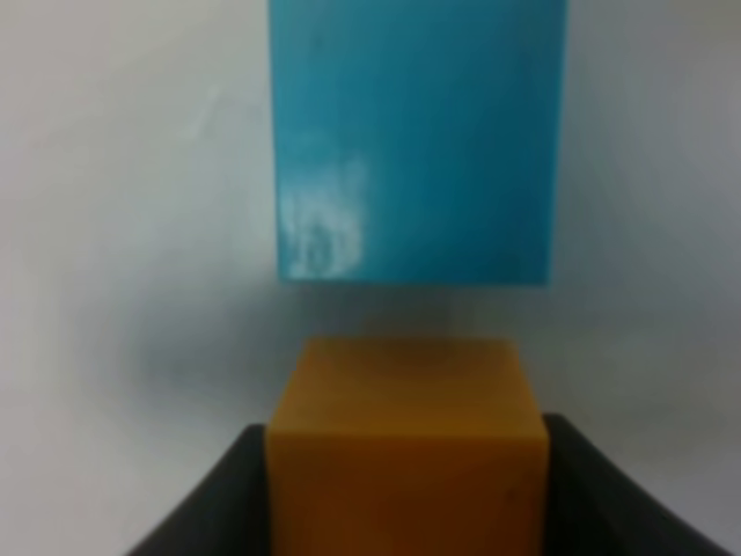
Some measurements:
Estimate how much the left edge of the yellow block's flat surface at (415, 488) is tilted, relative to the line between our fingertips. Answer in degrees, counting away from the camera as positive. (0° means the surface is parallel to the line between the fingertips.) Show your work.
Normal (right, down, forward): [-0.05, 0.18, -0.98]
Line between the fingertips: [1.00, -0.01, 0.01]
Result: 4
